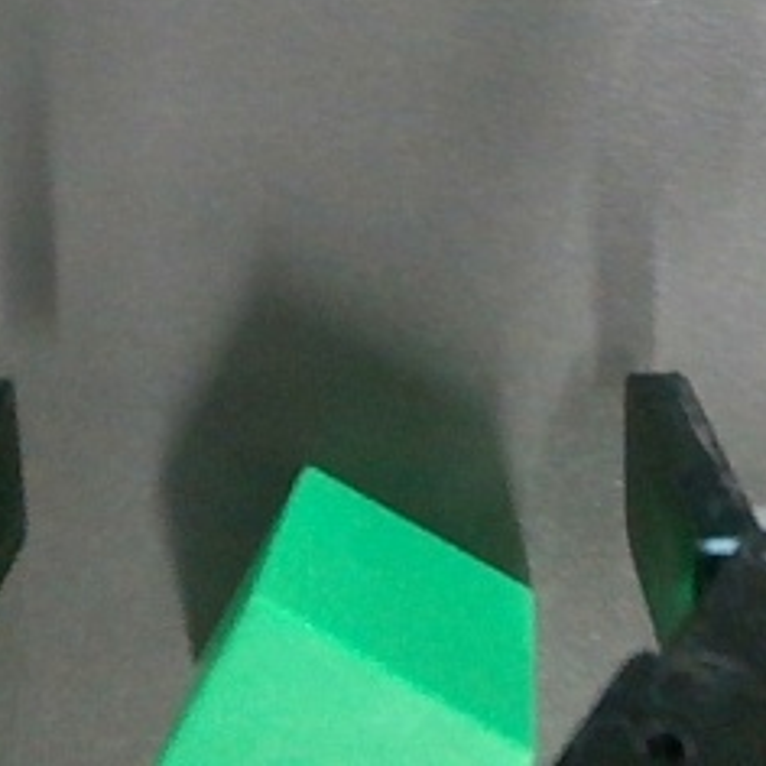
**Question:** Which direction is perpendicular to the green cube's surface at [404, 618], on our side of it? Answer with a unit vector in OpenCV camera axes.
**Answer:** [0.40, -0.88, -0.27]

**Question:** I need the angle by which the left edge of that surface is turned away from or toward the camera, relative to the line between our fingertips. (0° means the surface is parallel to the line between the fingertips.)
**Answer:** 25 degrees toward

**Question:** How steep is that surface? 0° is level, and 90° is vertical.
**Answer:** 85 degrees

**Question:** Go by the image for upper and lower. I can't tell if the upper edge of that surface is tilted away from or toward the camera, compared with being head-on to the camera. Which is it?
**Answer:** away

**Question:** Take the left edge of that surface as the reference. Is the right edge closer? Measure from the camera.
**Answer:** no

